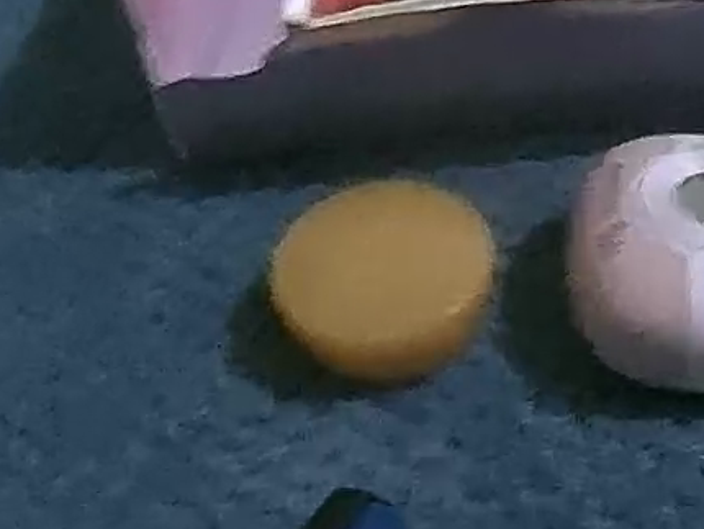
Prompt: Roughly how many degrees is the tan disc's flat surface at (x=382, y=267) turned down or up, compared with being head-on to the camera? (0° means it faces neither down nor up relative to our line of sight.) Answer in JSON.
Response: {"direction": "up", "degrees": 42}

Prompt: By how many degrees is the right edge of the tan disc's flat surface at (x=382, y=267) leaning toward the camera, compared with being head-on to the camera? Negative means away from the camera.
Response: 8

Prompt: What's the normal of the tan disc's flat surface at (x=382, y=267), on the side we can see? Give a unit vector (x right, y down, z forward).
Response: [-0.12, -0.67, -0.73]

